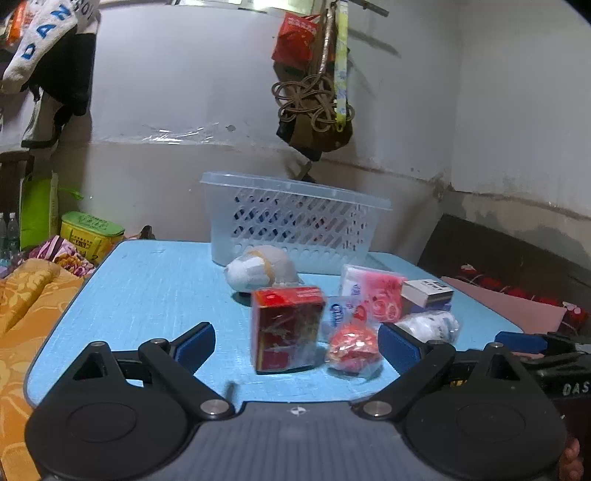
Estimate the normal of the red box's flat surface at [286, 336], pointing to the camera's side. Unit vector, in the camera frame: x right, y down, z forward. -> x=0.34, y=0.24, z=-0.91
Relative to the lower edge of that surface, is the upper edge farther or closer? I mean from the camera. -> closer
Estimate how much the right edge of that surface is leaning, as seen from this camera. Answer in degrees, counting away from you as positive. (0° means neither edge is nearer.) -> 22
